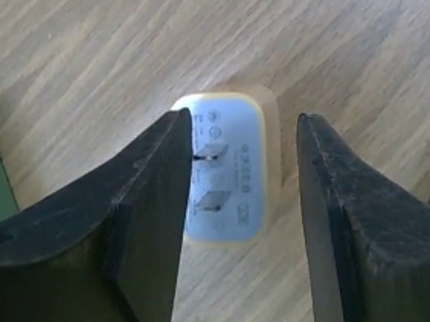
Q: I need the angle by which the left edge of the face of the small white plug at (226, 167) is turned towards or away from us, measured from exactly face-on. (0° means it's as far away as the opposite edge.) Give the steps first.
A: Normal (right, down, forward): x=-0.11, y=0.26, z=-0.96
Result: 6 deg away
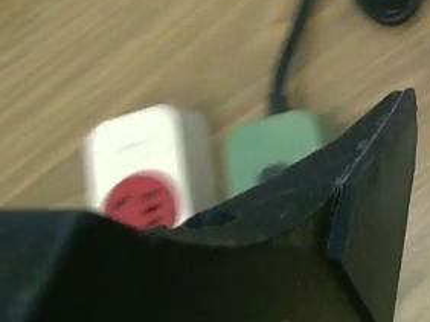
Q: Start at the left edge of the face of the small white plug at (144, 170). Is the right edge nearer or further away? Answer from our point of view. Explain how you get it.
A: Normal (right, down, forward): x=-0.47, y=-0.14, z=-0.87
Result: nearer
